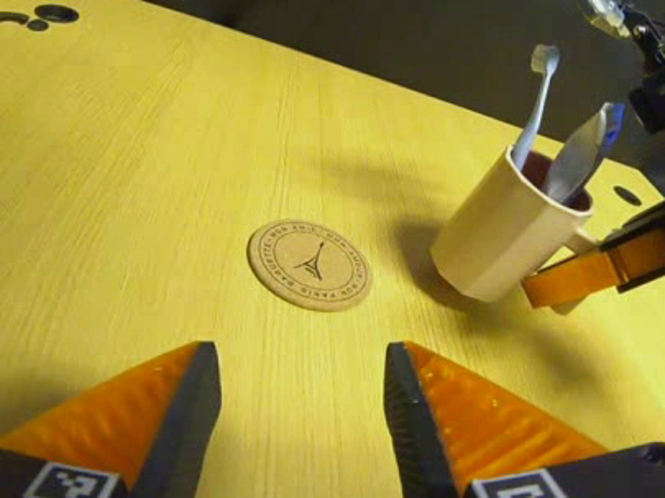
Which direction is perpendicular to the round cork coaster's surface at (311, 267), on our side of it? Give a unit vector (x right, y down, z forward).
(0.40, -0.65, -0.65)

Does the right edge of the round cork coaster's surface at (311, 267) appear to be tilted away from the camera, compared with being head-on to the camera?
Yes

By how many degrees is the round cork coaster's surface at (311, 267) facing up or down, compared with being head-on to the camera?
Up by 42°

